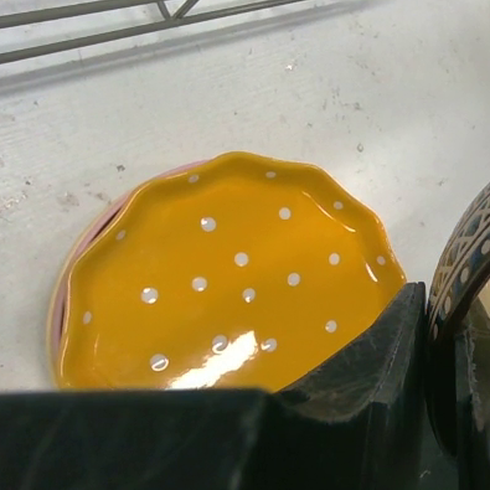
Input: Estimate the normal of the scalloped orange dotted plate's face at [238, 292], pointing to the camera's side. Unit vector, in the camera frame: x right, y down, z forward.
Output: x=0.29, y=0.00, z=-0.96
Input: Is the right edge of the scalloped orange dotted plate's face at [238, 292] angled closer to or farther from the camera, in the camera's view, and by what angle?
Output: 16 degrees farther
